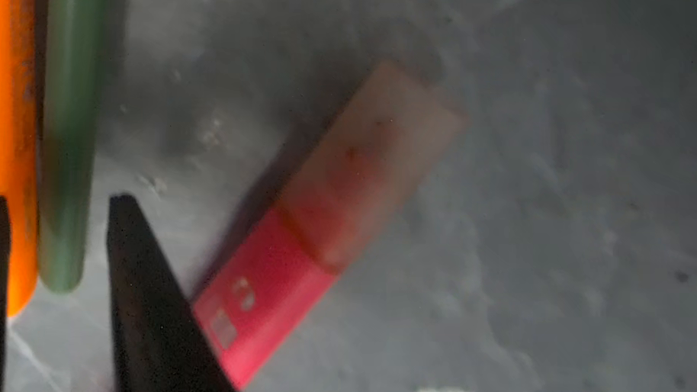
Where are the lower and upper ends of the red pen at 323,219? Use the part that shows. 211,354 and 433,86
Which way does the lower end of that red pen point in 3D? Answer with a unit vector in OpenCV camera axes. (-0.63, 0.72, 0.27)
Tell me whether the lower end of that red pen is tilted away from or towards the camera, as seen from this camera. Away.
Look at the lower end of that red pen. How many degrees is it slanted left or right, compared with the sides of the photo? Left by 40 degrees.
